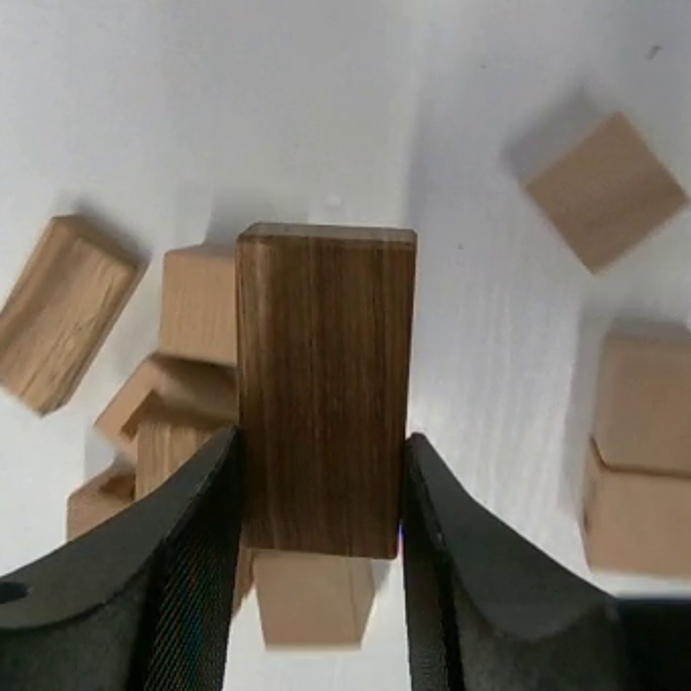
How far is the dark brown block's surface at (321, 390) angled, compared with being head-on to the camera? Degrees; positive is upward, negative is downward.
-18
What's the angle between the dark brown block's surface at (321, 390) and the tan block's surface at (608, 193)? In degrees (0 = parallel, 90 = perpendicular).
5°
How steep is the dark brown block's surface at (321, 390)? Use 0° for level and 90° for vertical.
6°
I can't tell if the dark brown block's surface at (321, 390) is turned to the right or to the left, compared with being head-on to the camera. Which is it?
to the left
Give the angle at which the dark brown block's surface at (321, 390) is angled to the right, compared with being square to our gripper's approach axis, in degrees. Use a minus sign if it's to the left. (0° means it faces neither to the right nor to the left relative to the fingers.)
-7
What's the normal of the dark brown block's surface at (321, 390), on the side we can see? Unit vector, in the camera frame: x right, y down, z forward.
[-0.12, 0.25, -0.96]
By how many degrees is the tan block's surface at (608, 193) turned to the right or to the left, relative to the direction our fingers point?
12° to the left
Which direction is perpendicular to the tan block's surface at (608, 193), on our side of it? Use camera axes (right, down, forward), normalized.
[-0.18, 0.18, -0.97]
